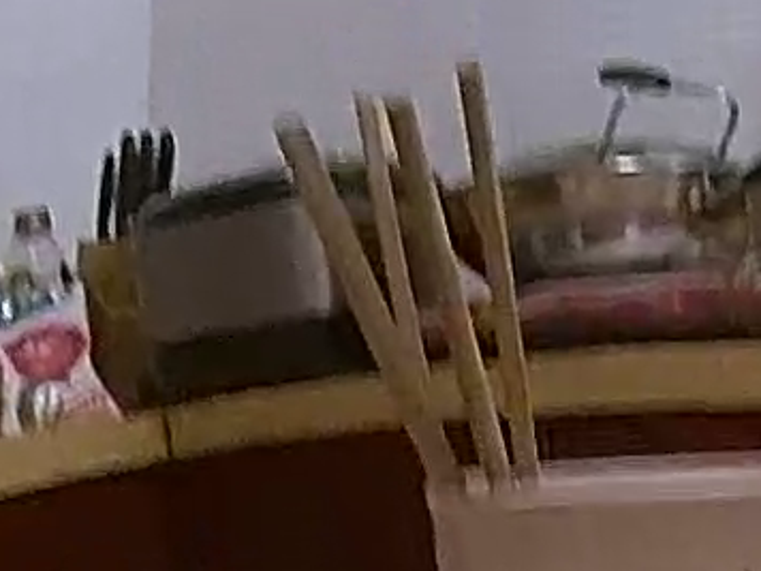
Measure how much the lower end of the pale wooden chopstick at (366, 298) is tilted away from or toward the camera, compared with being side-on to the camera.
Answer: away by 6°
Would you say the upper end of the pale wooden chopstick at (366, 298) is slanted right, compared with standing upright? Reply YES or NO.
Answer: NO
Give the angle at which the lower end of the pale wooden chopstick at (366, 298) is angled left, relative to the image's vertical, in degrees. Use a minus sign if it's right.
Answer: -24
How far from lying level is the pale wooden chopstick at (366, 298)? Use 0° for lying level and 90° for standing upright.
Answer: 67°
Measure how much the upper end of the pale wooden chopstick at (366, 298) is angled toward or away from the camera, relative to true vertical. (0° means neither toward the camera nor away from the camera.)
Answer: toward by 11°
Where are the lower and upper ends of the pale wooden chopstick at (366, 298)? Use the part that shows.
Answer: (449, 480) and (285, 119)
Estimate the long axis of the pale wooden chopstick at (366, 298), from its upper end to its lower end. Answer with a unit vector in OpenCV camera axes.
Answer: x=0.41, y=0.90, z=0.10
